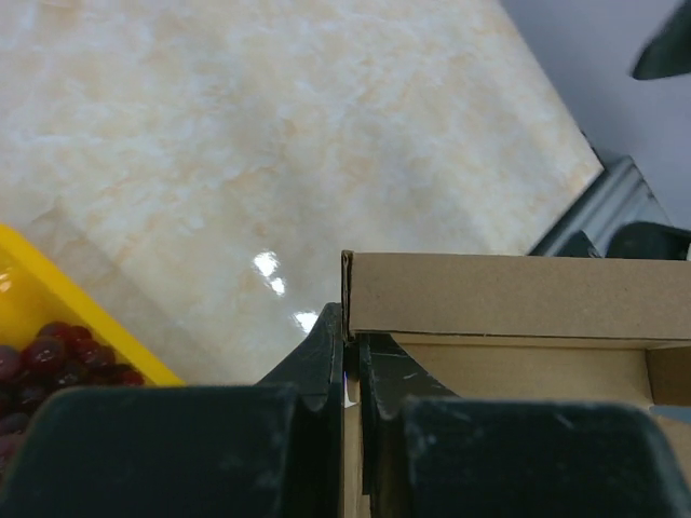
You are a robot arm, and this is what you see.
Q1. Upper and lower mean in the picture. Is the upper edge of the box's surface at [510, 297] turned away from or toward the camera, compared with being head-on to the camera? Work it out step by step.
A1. Normal (right, down, forward): (-0.03, -0.55, -0.84)
Result: away

